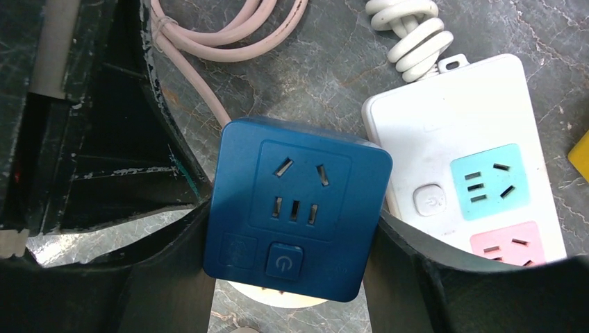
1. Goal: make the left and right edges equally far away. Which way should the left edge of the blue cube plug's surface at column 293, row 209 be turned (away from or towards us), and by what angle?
0°
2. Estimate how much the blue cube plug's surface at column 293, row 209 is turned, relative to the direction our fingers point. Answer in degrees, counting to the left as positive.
0
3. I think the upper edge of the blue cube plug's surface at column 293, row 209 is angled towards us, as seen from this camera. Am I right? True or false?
true
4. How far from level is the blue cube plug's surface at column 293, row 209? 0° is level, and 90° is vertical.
7°
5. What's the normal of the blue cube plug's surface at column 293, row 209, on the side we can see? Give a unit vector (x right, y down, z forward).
x=0.00, y=0.11, z=-0.99
